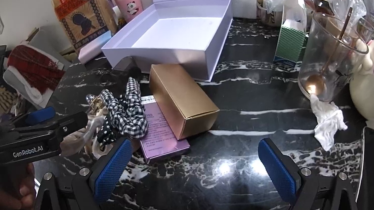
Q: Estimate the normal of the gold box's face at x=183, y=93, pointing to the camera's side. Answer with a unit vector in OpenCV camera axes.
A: (0.24, -0.71, -0.66)
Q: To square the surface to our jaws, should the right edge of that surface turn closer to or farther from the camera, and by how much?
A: Turn it closer to the camera by 16°.
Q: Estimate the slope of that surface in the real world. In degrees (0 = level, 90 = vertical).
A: 29°.
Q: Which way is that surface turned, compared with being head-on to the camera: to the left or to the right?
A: To the right.
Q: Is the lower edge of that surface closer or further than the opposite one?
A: Closer.
